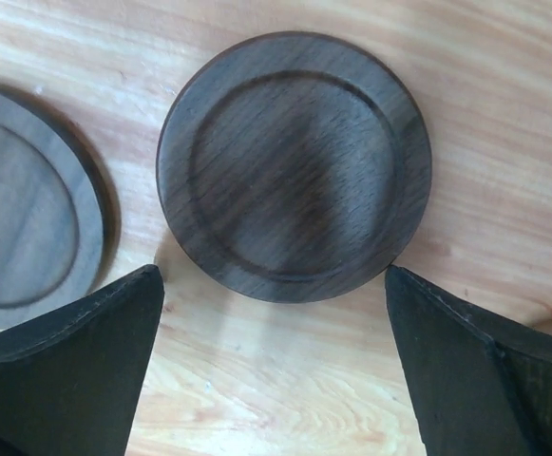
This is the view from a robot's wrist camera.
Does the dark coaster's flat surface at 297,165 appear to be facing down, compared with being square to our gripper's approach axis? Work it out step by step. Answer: Normal (right, down, forward): x=-0.01, y=0.33, z=-0.94
Fingers: x=0.01, y=-0.77, z=0.64
Result: Nope
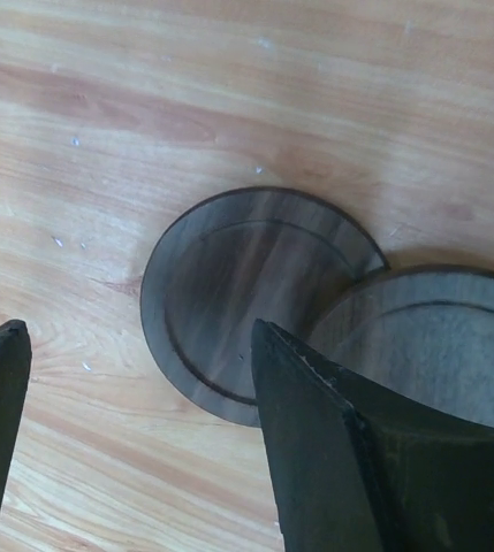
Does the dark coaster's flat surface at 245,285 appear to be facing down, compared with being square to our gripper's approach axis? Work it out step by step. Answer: Normal (right, down, forward): x=-0.10, y=0.27, z=-0.96
Fingers: x=-0.13, y=-0.77, z=0.62
Result: Nope
